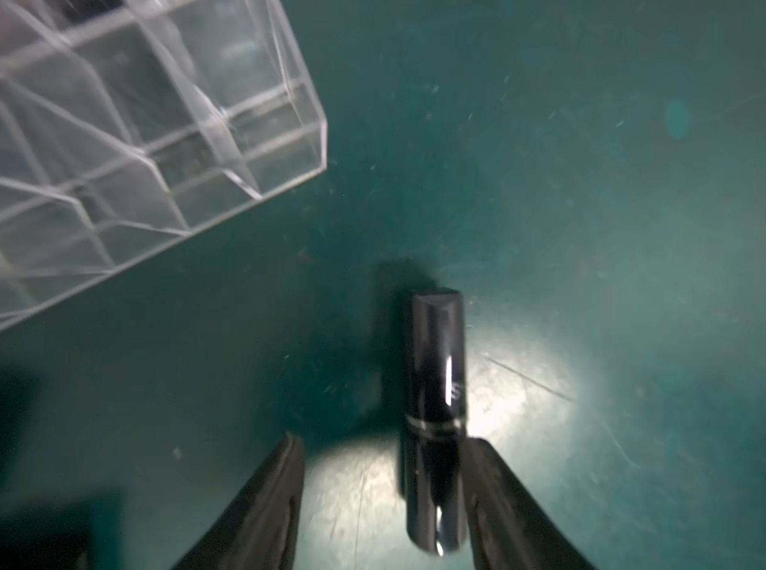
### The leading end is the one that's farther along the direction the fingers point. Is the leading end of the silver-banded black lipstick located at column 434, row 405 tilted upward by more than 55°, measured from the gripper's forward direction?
yep

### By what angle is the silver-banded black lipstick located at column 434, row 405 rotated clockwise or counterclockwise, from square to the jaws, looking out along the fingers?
0°

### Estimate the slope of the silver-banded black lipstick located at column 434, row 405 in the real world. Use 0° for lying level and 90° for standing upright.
2°

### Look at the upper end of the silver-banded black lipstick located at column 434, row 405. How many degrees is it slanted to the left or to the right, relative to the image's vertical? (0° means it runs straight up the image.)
0°

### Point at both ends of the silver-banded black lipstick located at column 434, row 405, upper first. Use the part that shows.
column 434, row 289 and column 435, row 554

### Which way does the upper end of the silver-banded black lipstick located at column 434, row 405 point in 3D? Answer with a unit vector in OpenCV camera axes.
[-0.01, -1.00, -0.05]

